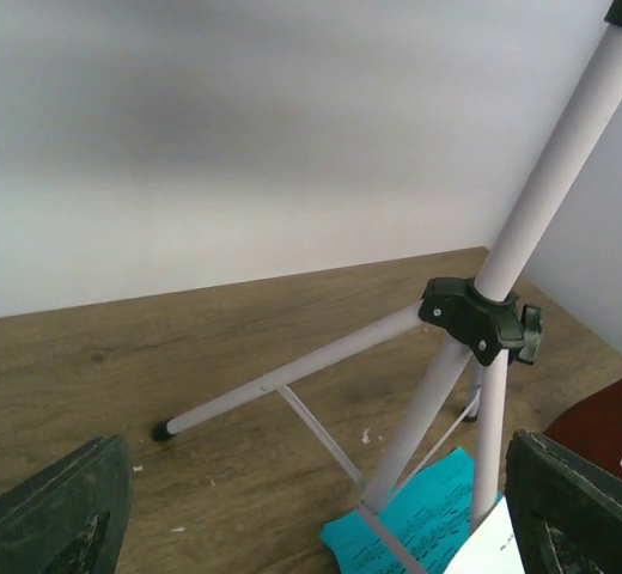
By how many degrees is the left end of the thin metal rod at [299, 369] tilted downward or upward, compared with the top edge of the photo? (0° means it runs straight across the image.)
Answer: down by 25 deg
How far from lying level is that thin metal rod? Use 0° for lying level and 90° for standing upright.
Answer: 54 deg
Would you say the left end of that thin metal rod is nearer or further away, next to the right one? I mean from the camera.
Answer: further away
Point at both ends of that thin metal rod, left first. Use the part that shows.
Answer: [166, 429] and [424, 311]
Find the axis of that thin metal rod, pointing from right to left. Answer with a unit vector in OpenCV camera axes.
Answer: (-0.71, 0.42, 0.57)
